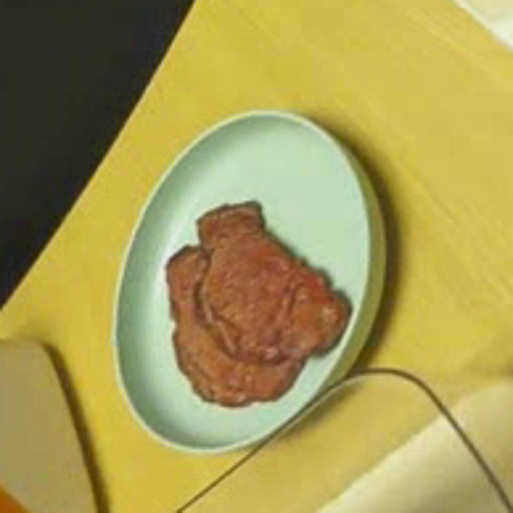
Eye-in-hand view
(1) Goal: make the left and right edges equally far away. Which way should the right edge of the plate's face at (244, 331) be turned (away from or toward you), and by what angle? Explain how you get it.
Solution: Normal (right, down, forward): x=-0.71, y=-0.02, z=-0.70
Result: turn it 46° away from me
